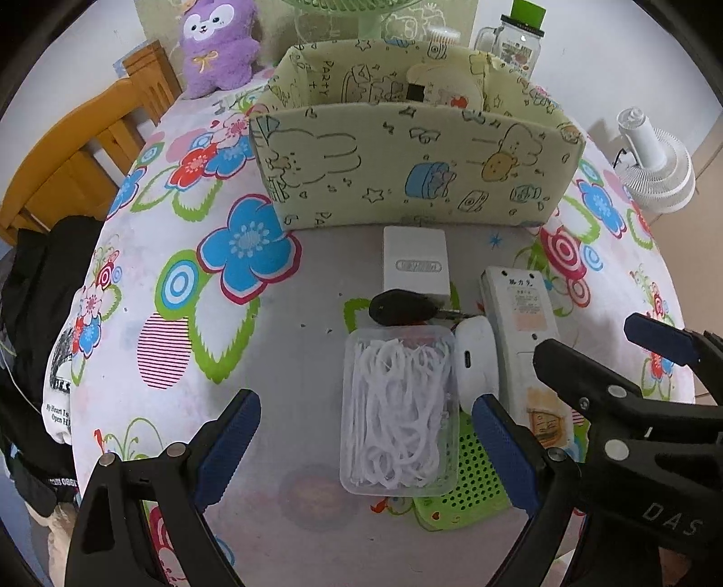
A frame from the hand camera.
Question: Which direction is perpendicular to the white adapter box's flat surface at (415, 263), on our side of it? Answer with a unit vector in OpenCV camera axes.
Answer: x=-0.01, y=-0.38, z=-0.93

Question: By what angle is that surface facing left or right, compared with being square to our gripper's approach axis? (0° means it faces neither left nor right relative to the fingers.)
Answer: 1 deg left.

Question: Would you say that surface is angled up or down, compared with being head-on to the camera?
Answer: Up.

